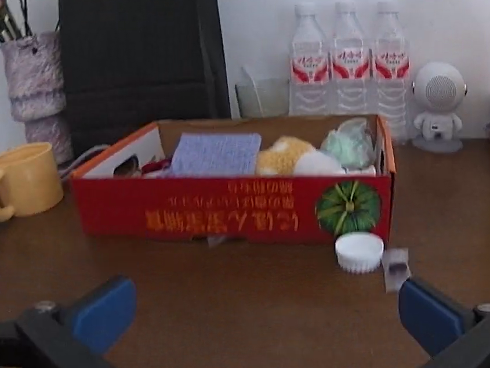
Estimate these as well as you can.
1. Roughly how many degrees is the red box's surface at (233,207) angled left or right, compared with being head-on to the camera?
left by 17 degrees
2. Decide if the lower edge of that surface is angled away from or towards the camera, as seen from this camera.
away
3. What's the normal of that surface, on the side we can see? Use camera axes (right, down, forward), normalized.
[-0.24, 0.41, -0.88]
